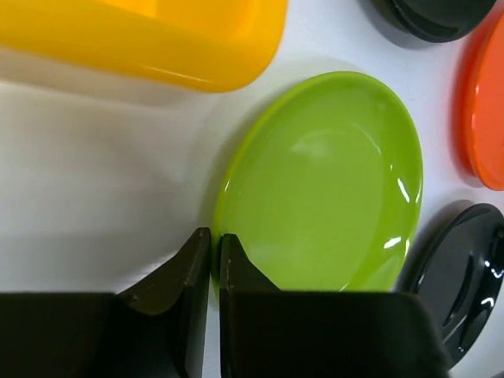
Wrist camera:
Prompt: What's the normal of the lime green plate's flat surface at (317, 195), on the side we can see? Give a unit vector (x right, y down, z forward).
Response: x=0.54, y=0.21, z=-0.81

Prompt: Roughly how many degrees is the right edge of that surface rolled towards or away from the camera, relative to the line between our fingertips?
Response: 29 degrees away

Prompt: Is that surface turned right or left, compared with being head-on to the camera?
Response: right

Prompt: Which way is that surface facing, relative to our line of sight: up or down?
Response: down

